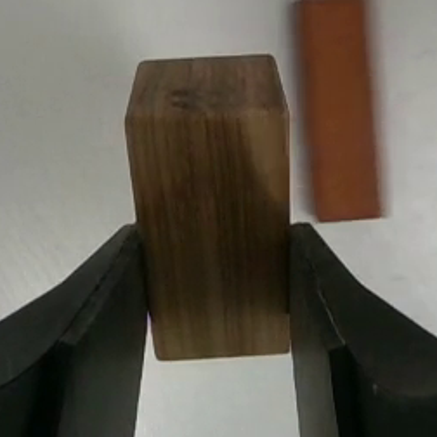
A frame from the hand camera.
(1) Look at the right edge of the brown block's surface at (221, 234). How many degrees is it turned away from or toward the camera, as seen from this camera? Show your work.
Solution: Normal (right, down, forward): (0.05, 0.46, -0.89)
Result: away by 3 degrees
